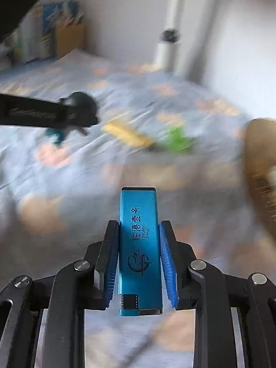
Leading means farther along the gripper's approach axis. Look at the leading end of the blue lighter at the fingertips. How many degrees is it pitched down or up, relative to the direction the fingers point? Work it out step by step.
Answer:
Ends: upper (137, 187); lower (140, 315)
Axis, lower to upper (right, down, forward): x=-0.02, y=-0.86, z=0.50
Fingers: x=-0.01, y=-0.30, z=0.95
Result: 43° up
